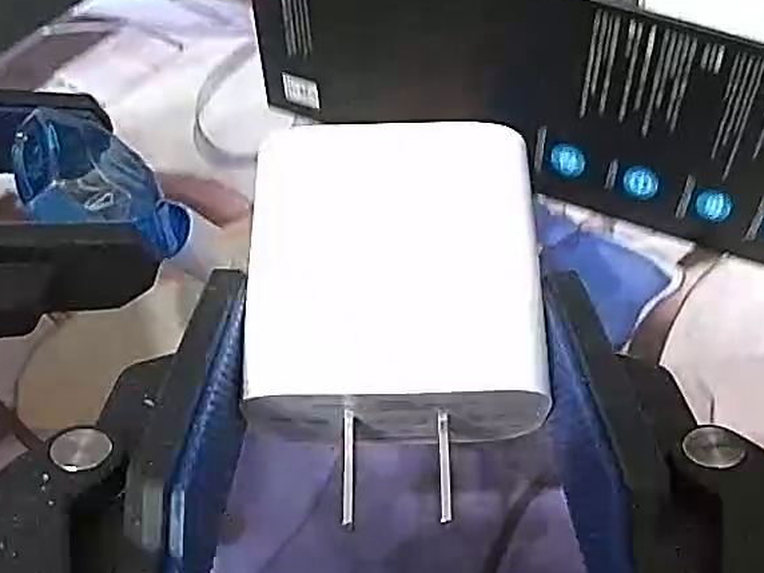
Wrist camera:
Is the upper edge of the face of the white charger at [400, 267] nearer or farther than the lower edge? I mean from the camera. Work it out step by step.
Normal (right, down, forward): x=-0.08, y=-0.44, z=-0.89
Result: farther
